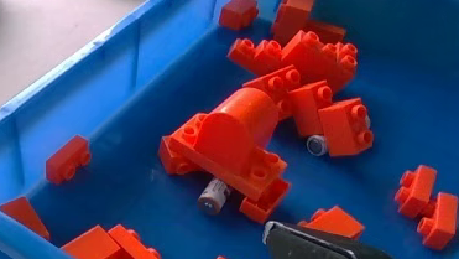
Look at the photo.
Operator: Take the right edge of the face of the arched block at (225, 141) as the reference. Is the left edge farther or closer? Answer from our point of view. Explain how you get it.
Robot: Normal (right, down, forward): x=-0.37, y=0.43, z=-0.83
Result: farther
